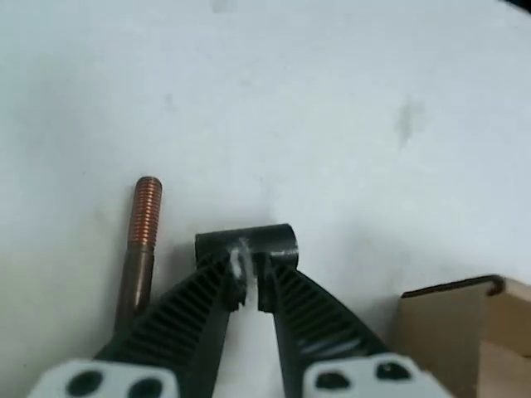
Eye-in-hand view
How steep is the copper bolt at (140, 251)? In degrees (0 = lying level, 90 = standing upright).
3 degrees
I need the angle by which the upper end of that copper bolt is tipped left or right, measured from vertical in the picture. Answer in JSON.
{"direction": "right", "degrees": 7}
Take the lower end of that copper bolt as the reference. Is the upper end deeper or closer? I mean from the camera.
deeper
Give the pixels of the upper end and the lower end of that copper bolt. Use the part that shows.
(149, 176) and (130, 331)
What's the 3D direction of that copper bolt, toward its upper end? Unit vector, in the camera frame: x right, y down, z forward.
x=-0.02, y=-0.91, z=0.41
